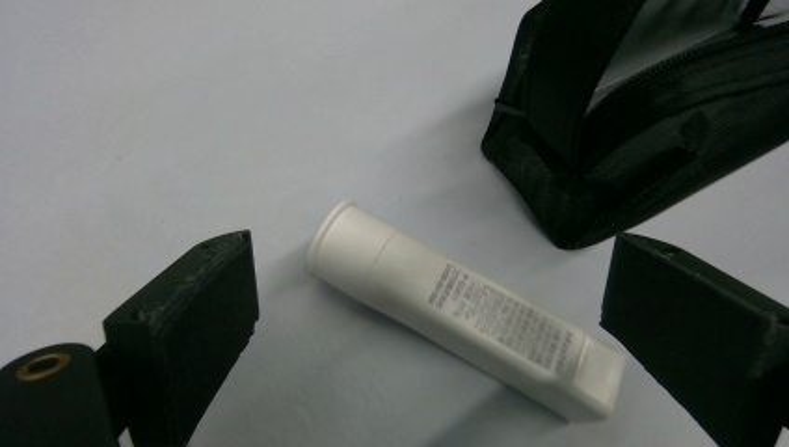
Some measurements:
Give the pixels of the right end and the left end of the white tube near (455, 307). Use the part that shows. (617, 401) and (318, 228)
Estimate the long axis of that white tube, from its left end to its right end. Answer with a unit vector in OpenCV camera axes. x=0.86, y=0.48, z=-0.16
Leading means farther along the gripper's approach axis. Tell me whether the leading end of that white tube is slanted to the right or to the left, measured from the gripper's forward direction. to the left
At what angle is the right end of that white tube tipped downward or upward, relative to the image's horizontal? 30 degrees downward
